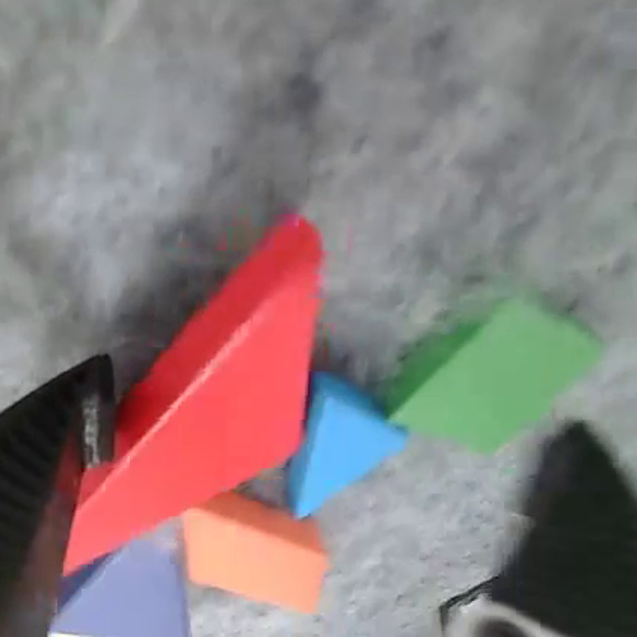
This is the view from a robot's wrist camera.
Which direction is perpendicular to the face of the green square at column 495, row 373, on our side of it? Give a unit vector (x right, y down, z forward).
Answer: (0.37, 0.62, -0.69)
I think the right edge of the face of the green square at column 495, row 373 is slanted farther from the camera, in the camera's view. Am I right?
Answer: yes
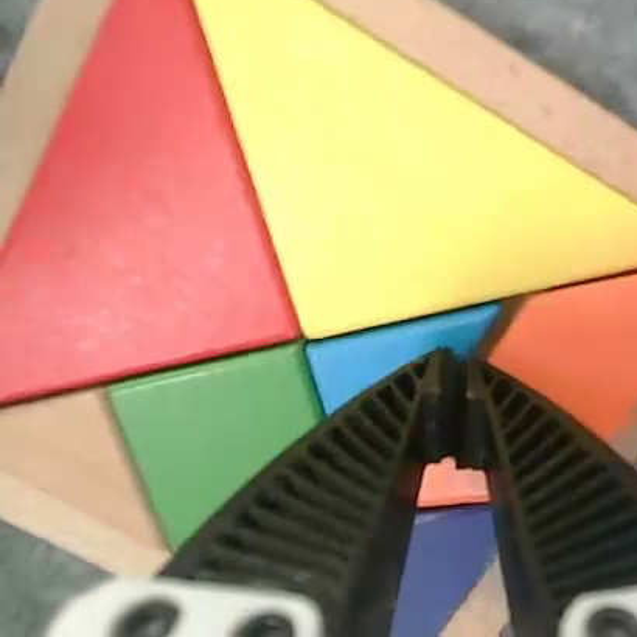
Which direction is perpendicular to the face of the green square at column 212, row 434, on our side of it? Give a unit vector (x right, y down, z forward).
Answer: (-0.24, 0.35, -0.90)
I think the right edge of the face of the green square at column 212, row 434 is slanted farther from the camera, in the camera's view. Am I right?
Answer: no
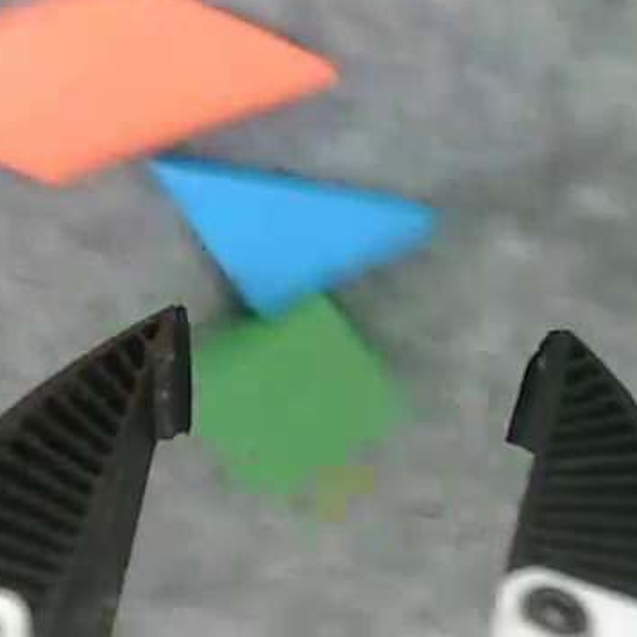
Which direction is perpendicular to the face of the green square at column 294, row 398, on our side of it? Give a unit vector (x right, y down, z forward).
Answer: (0.29, 0.51, -0.81)
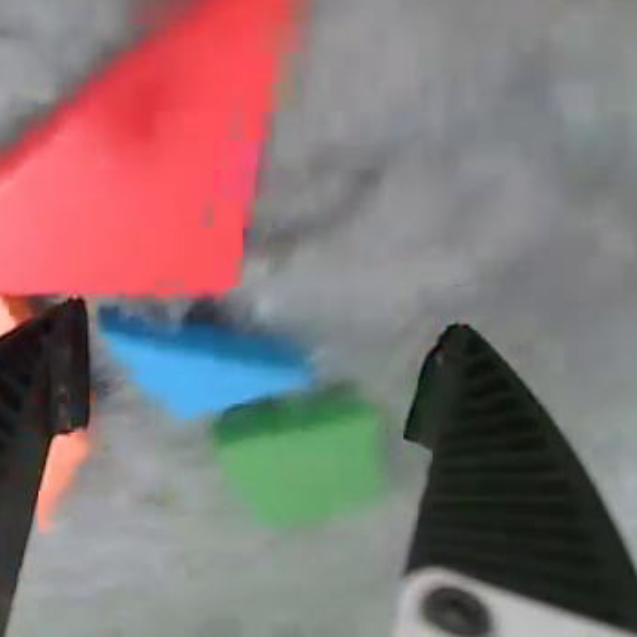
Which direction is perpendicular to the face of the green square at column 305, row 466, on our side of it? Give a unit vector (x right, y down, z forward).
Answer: (0.18, 0.75, -0.64)
